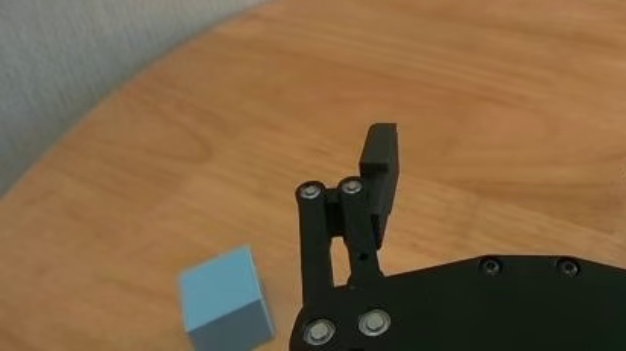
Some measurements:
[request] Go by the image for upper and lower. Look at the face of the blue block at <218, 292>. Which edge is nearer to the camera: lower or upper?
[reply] Lower
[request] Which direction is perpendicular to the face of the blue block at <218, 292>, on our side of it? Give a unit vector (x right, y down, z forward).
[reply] (-0.20, -0.68, -0.71)
